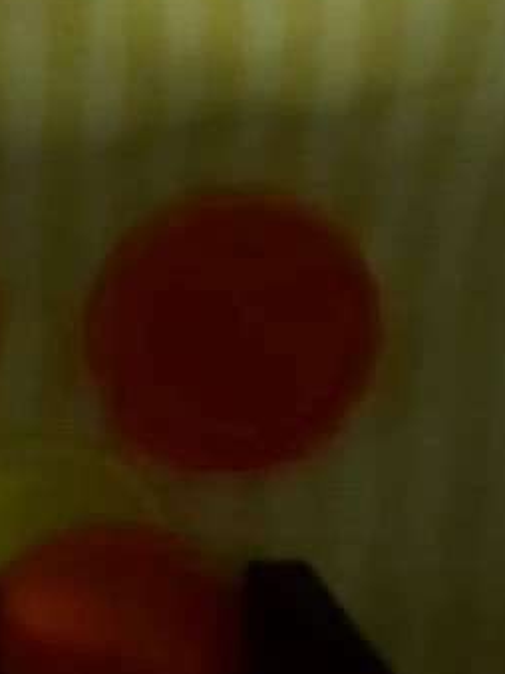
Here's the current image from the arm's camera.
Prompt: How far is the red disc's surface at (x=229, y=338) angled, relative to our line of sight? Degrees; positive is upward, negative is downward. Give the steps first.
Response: Normal (right, down, forward): (0.13, 0.17, -0.98)
Result: -10

